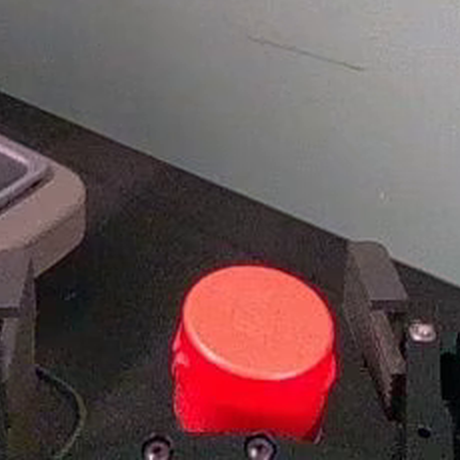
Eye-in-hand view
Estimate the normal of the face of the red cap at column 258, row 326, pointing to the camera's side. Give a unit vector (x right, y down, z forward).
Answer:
x=0.09, y=-0.77, z=-0.63
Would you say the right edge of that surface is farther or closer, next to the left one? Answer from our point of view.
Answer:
Farther
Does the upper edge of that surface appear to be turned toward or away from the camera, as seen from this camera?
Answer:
Away from the camera
